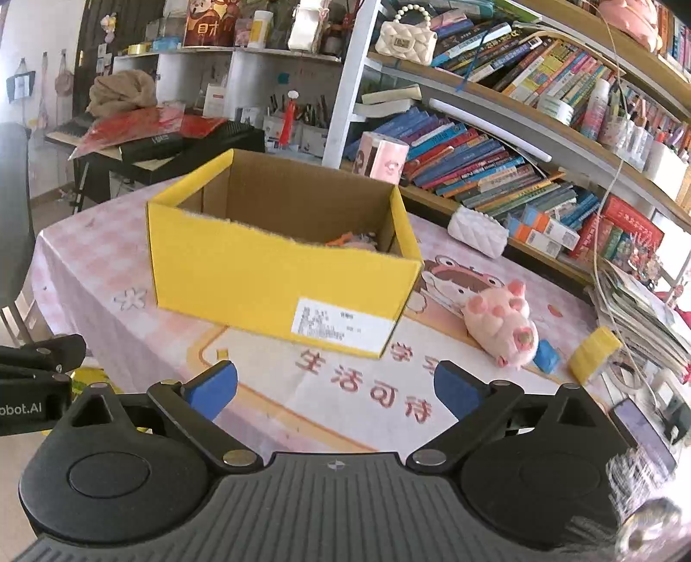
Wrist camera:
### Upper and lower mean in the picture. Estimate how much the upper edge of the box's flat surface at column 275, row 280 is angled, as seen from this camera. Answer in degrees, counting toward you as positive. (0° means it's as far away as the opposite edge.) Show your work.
Normal (right, down, forward): x=-0.04, y=0.57, z=-0.82
Result: 36

